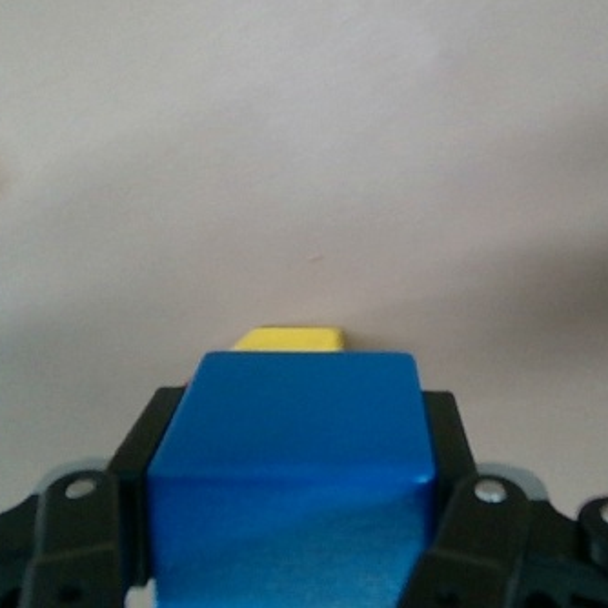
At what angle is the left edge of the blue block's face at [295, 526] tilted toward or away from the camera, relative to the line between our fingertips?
Away from the camera by 2°.
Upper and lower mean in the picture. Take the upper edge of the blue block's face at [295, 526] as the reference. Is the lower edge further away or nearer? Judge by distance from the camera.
Further away.
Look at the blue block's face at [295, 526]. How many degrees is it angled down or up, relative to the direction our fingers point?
Down by 5°.
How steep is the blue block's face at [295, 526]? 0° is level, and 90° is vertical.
14°.
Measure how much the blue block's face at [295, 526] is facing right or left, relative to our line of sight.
Left by 6°.
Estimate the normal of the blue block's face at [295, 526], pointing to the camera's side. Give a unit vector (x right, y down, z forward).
x=-0.09, y=0.38, z=-0.92
